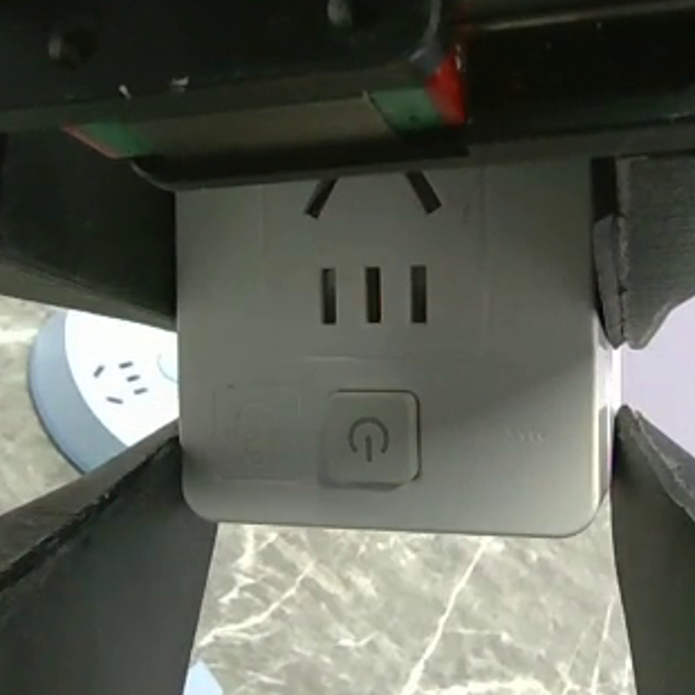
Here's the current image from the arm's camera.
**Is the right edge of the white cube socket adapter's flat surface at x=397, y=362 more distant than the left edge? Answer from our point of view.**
No

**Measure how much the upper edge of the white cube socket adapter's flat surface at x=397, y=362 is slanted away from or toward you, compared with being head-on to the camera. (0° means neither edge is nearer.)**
2 degrees toward me

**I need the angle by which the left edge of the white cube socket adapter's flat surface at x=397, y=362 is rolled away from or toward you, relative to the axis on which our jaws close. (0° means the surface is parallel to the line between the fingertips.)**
13 degrees away from me

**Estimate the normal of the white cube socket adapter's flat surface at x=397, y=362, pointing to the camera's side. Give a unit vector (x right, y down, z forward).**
[-0.33, 0.02, -0.94]

